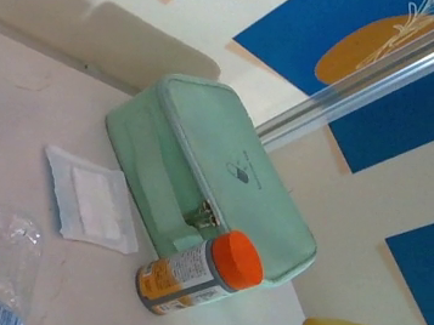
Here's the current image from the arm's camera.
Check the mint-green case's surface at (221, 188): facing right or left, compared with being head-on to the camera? Right
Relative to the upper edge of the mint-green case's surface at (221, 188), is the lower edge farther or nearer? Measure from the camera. Nearer
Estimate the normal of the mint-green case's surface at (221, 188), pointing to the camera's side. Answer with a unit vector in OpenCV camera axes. x=0.81, y=-0.44, z=-0.40
